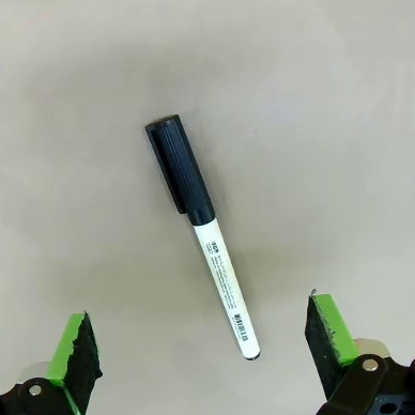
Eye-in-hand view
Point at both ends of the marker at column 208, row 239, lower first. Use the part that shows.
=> column 256, row 358 and column 159, row 120
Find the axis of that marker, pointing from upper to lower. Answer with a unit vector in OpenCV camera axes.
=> x=0.35, y=0.87, z=0.35
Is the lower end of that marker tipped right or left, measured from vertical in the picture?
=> right
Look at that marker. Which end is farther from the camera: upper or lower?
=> lower
